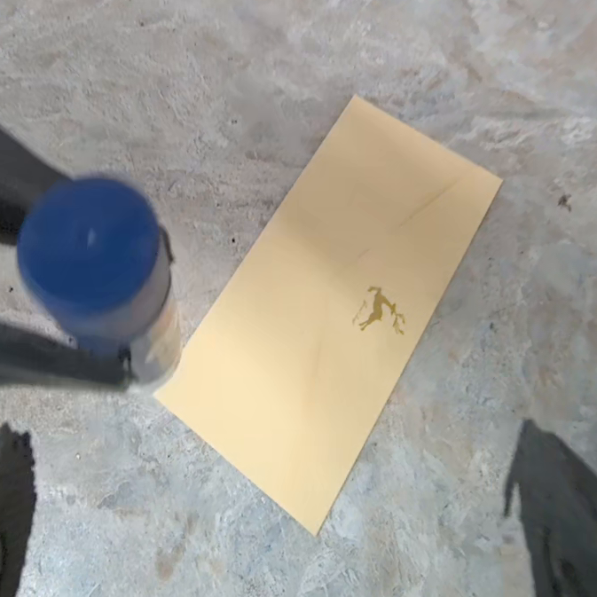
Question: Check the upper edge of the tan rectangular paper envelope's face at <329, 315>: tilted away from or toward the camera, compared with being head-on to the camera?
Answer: away

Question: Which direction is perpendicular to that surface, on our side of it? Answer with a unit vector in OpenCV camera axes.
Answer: x=-0.02, y=-0.23, z=-0.97

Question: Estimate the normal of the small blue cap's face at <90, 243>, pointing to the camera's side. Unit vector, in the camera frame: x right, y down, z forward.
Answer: x=0.10, y=-0.15, z=-0.98

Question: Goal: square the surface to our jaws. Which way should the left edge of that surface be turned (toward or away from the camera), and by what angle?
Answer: turn it away from the camera by 2°

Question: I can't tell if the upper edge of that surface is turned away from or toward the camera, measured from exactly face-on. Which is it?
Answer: away

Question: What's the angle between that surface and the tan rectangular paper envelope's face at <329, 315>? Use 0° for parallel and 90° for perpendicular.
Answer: 8°

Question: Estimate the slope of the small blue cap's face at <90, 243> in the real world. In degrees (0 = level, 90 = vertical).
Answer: 8°

